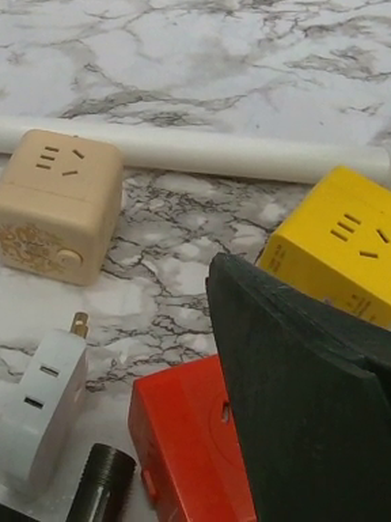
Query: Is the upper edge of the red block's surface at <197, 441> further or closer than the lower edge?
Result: further
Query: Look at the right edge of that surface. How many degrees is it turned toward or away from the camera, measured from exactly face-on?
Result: 8° away
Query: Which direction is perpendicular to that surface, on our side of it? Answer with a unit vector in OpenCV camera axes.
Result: [0.12, -0.54, -0.83]
